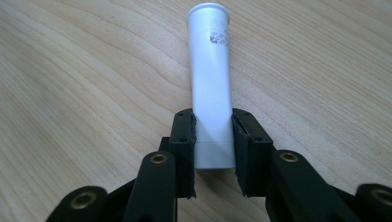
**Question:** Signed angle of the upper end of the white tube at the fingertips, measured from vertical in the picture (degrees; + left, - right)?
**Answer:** 3

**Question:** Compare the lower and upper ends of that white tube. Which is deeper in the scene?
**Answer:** Upper.

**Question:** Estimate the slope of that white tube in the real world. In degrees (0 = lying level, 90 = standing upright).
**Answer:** 5 degrees.

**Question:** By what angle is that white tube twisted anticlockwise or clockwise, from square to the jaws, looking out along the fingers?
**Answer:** Anticlockwise by 2 degrees.

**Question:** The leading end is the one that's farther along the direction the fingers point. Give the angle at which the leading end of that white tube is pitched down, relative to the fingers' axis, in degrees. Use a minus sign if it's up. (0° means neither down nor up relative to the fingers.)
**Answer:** -59

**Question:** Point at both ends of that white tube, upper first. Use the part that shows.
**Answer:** x=208, y=2 and x=215, y=168

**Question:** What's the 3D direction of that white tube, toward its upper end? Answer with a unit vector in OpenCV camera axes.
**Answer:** (-0.02, -0.97, 0.23)

